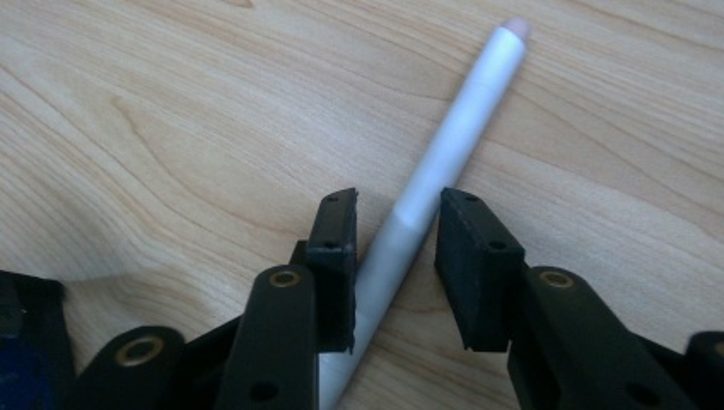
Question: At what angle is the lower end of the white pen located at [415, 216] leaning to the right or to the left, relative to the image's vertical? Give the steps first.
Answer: Ends: lower [319, 406]; upper [515, 17]
Result: 27° left

